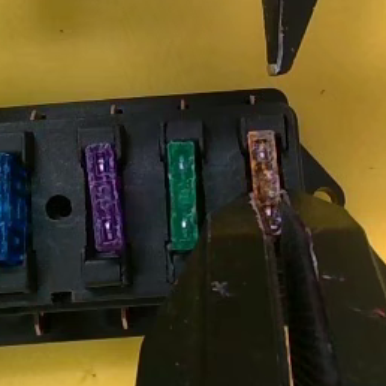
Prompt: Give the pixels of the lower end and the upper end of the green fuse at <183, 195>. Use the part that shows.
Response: <184, 250> and <182, 141>

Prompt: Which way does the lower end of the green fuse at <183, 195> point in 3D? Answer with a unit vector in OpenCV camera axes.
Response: x=0.02, y=1.00, z=-0.09

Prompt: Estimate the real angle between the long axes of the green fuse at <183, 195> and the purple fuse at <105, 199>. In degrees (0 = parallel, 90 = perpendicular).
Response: 9°.

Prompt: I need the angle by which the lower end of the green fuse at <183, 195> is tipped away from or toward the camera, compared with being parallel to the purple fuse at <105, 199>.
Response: Away from the camera by 5°.

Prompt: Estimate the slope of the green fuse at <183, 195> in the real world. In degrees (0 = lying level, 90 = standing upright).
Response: 3°.

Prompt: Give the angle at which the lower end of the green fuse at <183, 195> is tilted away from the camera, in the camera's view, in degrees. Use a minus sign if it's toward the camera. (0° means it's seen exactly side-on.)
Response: -5

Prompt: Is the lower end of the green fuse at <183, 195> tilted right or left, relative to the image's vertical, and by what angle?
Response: Right by 1°.

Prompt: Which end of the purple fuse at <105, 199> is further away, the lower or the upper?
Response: The upper end.

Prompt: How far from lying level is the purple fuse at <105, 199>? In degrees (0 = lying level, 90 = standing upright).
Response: 1°.

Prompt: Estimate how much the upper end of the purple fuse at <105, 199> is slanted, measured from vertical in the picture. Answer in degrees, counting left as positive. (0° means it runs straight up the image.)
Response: 7

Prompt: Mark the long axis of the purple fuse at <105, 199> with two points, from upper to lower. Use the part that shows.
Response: <98, 143> and <111, 254>

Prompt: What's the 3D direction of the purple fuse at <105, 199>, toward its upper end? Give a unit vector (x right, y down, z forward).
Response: x=-0.15, y=-0.97, z=0.18

